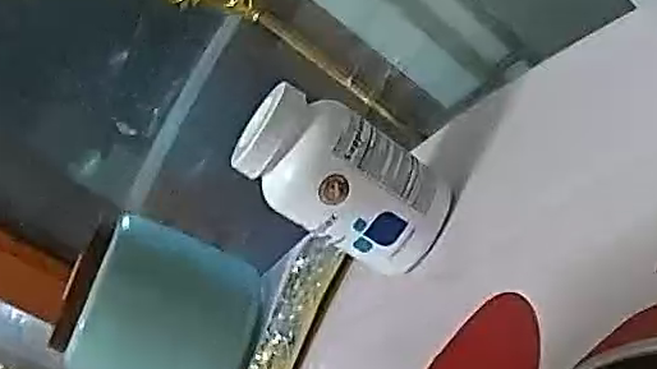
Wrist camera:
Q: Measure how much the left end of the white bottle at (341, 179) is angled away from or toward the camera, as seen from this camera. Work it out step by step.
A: Ends: left (254, 114); right (432, 245)
Axis, right to left (right, down, forward): x=-0.80, y=-0.57, z=-0.18
Result: Toward by 11 deg.
